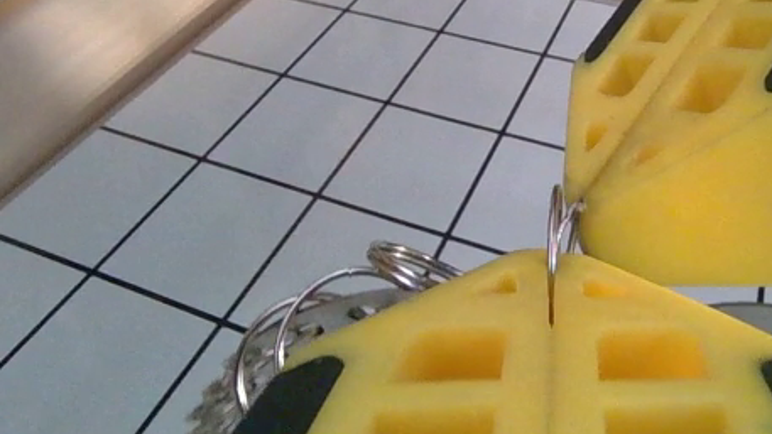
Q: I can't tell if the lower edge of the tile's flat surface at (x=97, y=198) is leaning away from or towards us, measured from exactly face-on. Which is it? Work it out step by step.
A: Normal (right, down, forward): [-0.15, -0.60, -0.79]
Result: towards
